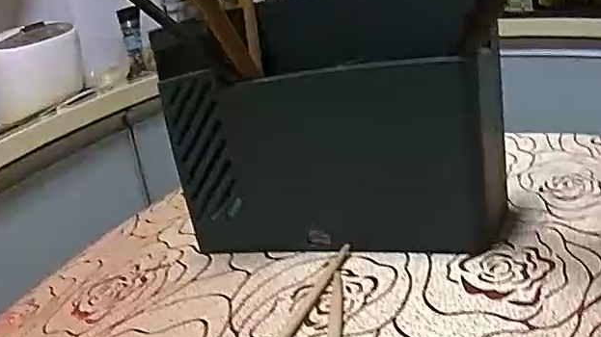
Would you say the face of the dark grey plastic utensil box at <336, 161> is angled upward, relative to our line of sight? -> no
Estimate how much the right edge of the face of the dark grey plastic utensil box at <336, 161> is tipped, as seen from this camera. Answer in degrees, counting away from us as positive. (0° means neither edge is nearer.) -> -27
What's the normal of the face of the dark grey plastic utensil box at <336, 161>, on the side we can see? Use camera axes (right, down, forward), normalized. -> [-0.48, 0.33, -0.81]
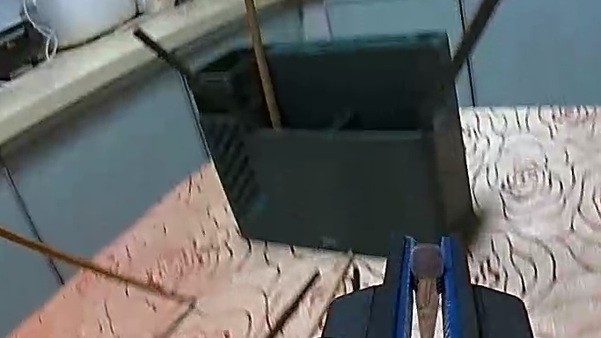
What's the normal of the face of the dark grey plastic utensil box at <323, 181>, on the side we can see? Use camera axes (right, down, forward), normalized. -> [-0.51, 0.51, -0.69]
